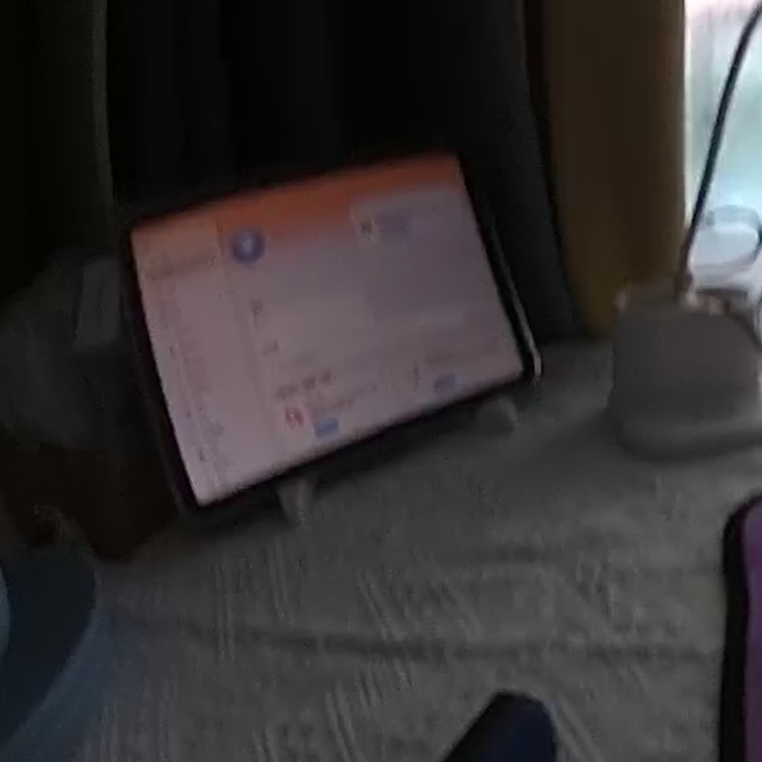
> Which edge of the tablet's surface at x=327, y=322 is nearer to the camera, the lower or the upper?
lower
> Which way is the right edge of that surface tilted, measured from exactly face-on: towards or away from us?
away
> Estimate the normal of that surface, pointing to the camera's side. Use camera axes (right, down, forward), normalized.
[0.27, -0.23, -0.93]
